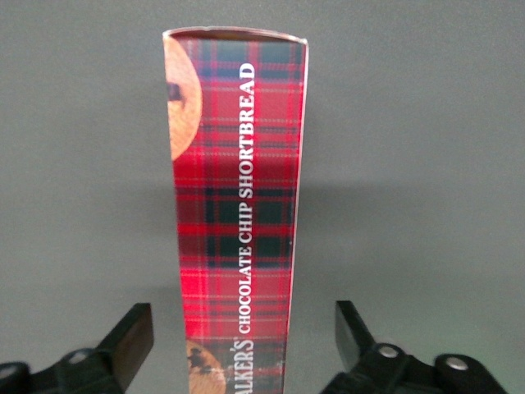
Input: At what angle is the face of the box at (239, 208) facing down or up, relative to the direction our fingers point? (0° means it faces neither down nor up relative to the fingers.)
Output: 10 degrees down
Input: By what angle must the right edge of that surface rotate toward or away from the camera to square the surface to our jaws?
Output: turn it 2 degrees toward the camera
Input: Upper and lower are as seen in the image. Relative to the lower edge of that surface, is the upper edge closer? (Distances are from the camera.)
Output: yes
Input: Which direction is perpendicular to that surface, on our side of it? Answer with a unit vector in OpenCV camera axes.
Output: [0.03, 0.32, -0.95]
